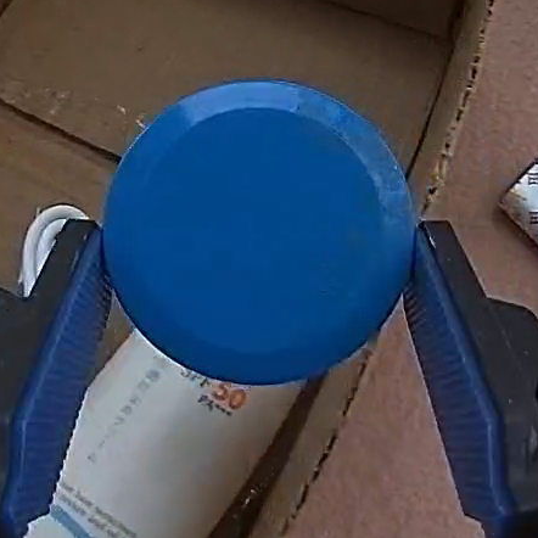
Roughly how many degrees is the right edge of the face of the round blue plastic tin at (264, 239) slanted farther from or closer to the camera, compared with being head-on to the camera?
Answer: Closer to the camera by 1°
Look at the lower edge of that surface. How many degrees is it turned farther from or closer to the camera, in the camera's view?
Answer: 0°
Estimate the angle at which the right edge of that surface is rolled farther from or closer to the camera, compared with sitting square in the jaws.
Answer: Closer to the camera by 2°
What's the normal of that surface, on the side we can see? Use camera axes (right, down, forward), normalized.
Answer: (-0.01, 0.04, -1.00)
